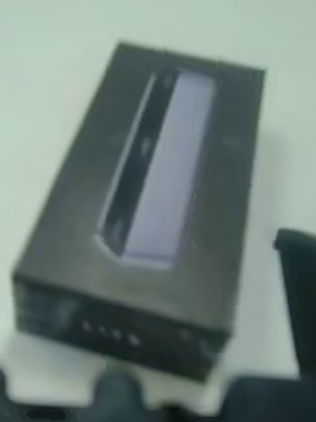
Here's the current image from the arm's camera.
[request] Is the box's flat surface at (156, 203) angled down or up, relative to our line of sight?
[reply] Up
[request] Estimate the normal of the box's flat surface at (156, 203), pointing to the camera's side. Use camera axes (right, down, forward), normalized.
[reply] [0.17, -0.68, -0.71]
